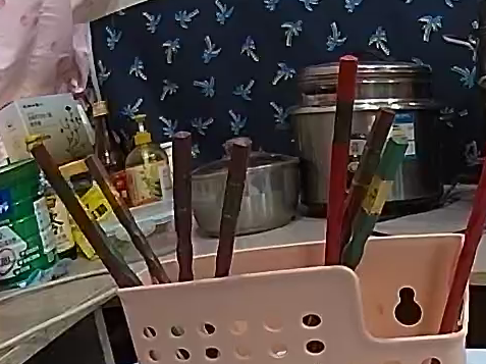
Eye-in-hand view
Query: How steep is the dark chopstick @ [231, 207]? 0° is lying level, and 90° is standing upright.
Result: 60 deg
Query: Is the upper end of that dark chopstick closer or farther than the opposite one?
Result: closer
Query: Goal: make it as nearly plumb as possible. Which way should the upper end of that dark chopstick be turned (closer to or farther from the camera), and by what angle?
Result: turn it farther from the camera by 27 deg
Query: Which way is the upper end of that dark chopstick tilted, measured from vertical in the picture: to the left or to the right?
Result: to the right
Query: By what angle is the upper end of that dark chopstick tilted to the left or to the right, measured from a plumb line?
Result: to the right by 16 deg
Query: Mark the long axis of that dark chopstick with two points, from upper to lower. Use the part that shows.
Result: [242, 137] and [221, 277]
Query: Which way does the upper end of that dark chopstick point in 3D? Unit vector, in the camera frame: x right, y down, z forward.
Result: [0.12, -0.85, -0.51]
